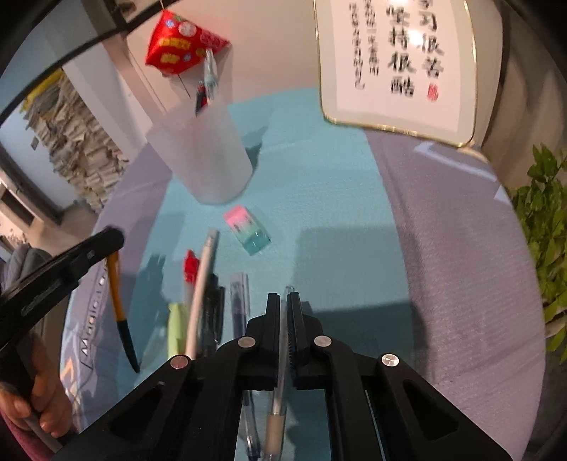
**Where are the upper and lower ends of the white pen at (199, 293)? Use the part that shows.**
(213, 229) and (189, 358)

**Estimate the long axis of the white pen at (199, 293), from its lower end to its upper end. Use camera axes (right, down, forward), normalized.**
(0.01, -0.78, 0.63)

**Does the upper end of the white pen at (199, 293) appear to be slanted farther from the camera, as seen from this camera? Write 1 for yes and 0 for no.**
1

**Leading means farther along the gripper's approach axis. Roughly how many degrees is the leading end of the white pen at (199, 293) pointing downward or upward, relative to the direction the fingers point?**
39 degrees upward

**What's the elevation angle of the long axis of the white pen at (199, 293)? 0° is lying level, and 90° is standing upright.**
6 degrees

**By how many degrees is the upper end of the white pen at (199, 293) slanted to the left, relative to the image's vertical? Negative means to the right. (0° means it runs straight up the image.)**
-11

